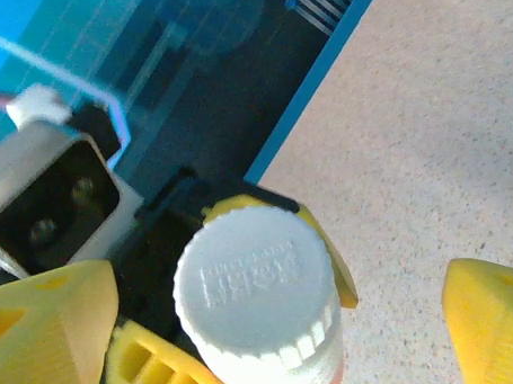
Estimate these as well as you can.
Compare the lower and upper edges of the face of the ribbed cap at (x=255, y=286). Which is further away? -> Upper.
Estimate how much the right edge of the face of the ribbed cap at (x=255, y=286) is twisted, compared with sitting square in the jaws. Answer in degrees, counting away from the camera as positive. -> -7
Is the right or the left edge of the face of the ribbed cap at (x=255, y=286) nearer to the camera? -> Right.
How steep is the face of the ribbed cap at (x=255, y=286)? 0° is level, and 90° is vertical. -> 44 deg.
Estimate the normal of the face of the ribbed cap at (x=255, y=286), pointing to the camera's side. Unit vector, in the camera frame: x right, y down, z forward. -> x=-0.16, y=-0.50, z=-0.85
